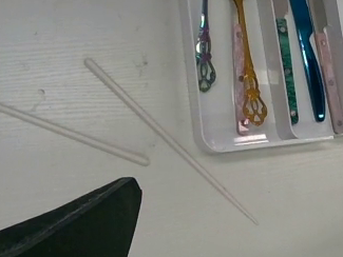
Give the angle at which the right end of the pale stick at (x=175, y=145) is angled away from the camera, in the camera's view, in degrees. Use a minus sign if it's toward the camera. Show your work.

Ends: right (x=258, y=223); left (x=85, y=60)
Axis, left to right (right, down, forward): (0.71, 0.70, 0.02)
Result: 3

